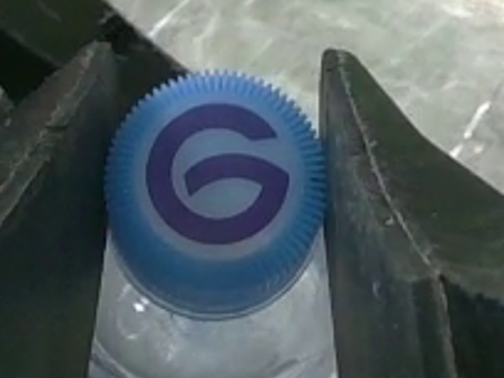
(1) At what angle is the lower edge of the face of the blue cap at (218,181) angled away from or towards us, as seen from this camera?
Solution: towards us by 2°
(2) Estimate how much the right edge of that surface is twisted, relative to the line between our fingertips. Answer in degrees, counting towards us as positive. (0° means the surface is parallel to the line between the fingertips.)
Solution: -2
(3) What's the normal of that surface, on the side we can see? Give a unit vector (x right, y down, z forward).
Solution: [0.02, -0.03, -1.00]
